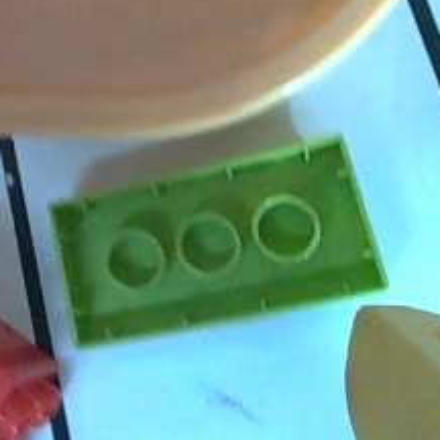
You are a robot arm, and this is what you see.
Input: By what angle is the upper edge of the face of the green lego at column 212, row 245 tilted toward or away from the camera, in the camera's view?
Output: Away by 1°
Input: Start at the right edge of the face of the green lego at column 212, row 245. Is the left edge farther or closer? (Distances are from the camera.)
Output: Farther
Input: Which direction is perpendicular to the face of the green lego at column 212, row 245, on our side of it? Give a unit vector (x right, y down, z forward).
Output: (-0.14, -0.05, -0.99)
